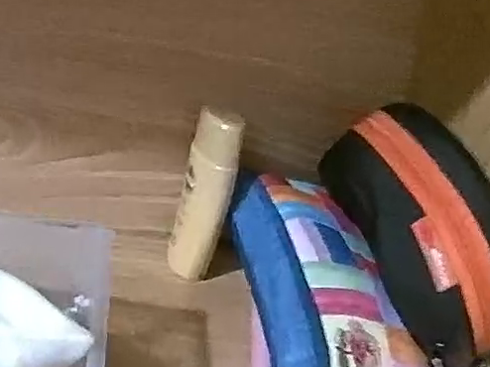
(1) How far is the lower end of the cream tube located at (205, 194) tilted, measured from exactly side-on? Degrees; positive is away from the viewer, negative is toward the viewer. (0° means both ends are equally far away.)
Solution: 27
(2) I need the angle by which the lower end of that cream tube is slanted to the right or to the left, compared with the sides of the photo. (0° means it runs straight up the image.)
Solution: to the left by 14 deg
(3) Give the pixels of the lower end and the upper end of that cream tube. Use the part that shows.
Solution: (182, 278) and (223, 110)
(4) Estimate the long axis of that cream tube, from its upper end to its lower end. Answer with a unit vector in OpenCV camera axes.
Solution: [-0.26, 0.87, 0.41]
